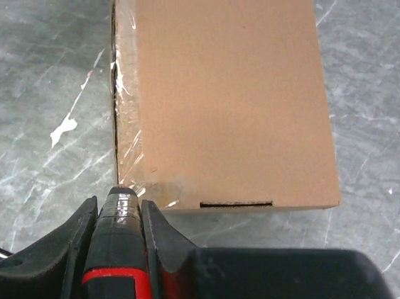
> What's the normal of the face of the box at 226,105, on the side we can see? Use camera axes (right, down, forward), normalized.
(0.32, -0.22, -0.92)
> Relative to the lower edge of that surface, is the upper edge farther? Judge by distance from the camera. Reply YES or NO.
YES
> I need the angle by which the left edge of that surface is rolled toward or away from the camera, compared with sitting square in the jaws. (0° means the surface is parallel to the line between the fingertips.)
toward by 7 deg
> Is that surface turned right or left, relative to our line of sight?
right
